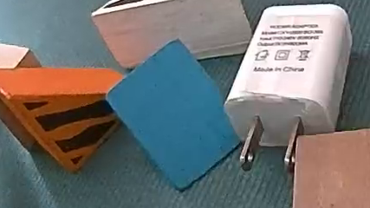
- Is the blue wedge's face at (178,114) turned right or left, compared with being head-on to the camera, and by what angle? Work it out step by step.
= Normal (right, down, forward): (0.04, -0.13, -0.99)
Result: 2 degrees right
